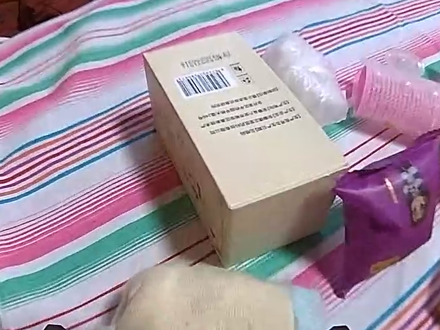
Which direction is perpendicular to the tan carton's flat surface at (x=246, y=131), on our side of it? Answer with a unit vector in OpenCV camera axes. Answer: (0.03, -0.62, -0.79)
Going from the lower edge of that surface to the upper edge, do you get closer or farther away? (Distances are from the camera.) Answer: Farther away.
